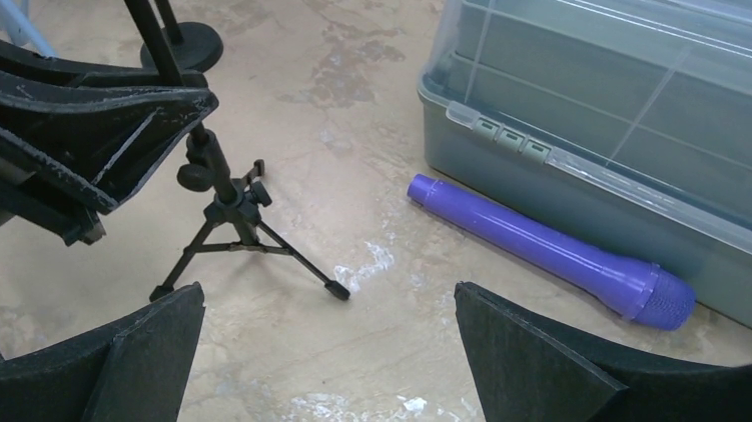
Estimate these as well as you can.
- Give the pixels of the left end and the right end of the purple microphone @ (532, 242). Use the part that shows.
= (411, 183) and (688, 317)
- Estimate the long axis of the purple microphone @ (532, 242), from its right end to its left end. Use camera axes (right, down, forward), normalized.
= x=-0.82, y=-0.44, z=0.36
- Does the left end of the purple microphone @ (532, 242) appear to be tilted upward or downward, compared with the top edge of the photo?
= up
